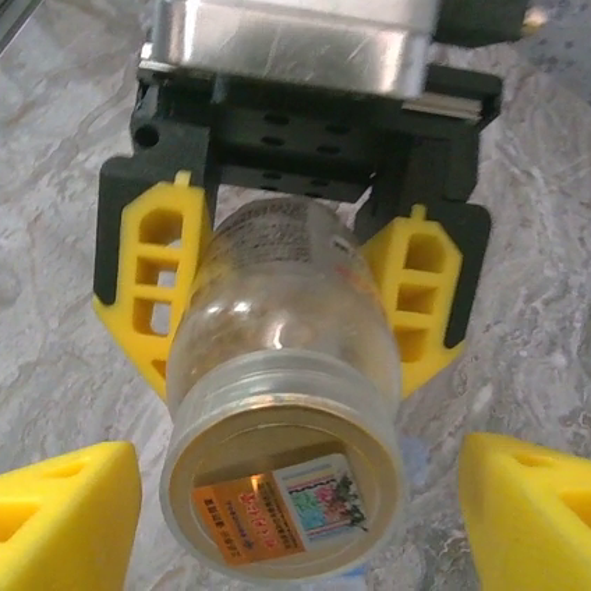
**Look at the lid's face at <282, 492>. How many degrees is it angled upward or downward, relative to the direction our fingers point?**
Up by 2 degrees

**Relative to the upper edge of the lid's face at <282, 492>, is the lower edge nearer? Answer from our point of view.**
Nope

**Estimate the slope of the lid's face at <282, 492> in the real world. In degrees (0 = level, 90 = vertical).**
49 degrees

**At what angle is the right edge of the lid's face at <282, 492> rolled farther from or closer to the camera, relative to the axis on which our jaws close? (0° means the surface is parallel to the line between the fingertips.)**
Farther by 1 degree

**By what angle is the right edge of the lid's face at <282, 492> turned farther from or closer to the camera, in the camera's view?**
Farther by 1 degree

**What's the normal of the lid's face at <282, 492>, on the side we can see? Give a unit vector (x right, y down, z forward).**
[0.03, 0.46, -0.89]

